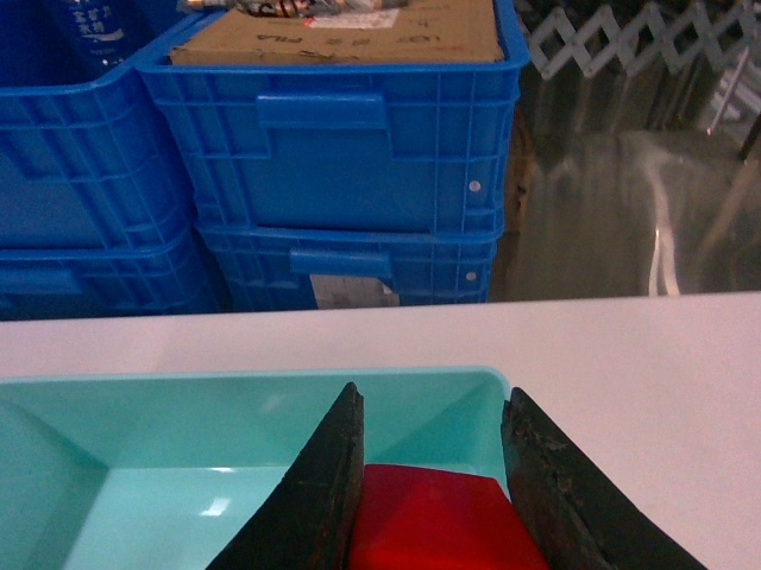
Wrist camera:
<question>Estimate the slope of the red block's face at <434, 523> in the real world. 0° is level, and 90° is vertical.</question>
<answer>29 degrees</answer>
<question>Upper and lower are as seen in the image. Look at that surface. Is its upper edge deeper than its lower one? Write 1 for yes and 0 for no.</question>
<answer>1</answer>
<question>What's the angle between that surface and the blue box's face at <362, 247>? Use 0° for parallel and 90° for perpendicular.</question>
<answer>57 degrees</answer>
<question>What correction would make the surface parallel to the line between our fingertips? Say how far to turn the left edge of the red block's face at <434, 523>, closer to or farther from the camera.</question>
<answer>turn it 1 degree farther from the camera</answer>
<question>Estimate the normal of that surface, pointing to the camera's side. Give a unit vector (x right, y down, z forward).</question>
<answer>x=0.03, y=-0.98, z=-0.22</answer>
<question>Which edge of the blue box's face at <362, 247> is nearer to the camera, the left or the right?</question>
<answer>the right edge</answer>
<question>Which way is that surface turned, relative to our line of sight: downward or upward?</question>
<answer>downward</answer>
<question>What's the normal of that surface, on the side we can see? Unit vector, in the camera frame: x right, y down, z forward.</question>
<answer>x=-0.13, y=0.71, z=-0.69</answer>
